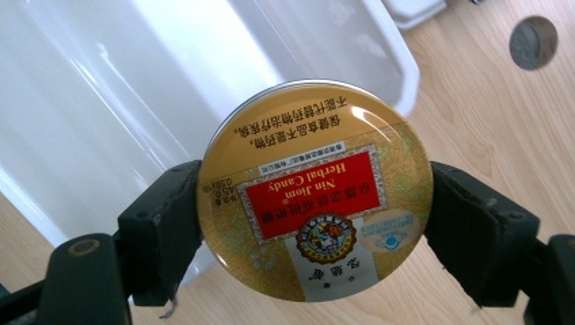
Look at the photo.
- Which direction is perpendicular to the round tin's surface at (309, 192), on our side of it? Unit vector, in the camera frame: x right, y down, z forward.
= x=0.05, y=0.24, z=-0.97
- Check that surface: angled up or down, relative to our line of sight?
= down
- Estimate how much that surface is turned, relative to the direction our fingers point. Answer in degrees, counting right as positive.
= 3
